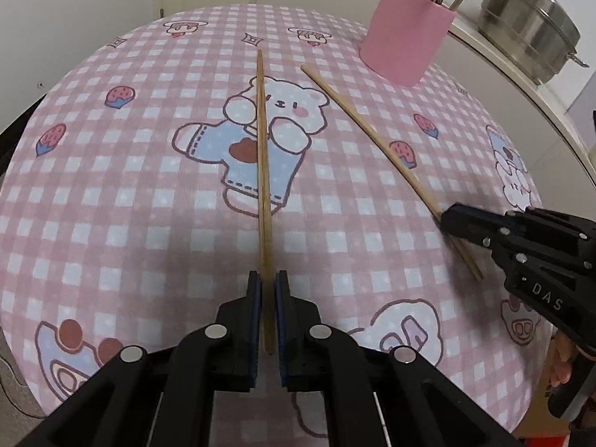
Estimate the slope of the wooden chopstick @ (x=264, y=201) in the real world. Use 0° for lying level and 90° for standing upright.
1 deg
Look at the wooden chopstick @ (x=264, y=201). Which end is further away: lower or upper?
upper
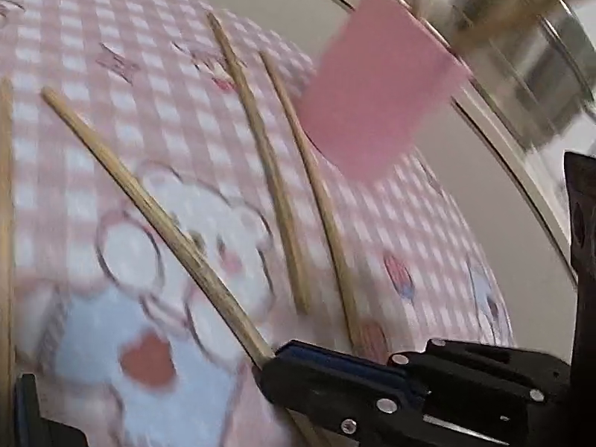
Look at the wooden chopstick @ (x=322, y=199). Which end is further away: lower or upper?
upper
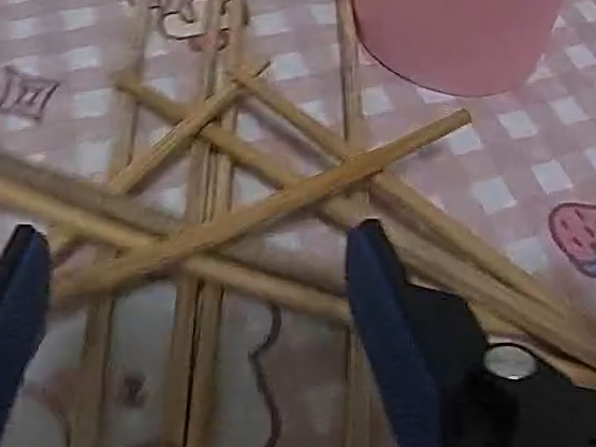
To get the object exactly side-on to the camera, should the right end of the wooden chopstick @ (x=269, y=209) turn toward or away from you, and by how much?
turn it 9 deg toward me
